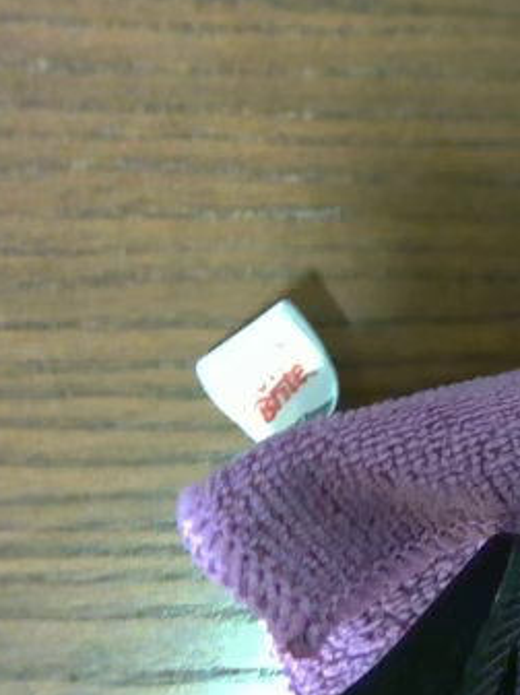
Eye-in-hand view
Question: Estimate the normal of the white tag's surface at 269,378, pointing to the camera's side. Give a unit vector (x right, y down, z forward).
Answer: [-0.34, 0.03, -0.94]

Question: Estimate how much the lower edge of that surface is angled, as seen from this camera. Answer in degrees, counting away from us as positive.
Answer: 4

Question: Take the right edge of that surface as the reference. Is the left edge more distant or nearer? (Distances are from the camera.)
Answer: more distant

